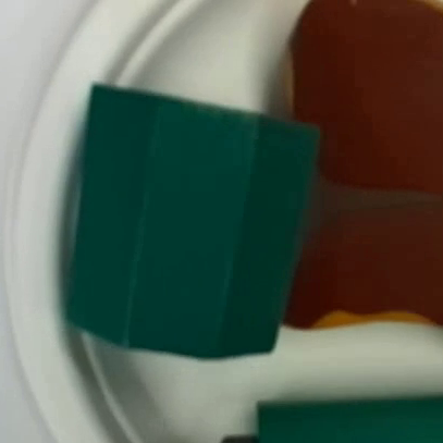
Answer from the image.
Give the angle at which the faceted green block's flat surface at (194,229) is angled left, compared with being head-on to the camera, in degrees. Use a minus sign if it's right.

-4

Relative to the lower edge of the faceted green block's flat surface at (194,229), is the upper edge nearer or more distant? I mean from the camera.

nearer

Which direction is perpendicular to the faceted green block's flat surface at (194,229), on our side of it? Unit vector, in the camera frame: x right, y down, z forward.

(0.10, 0.15, -0.98)

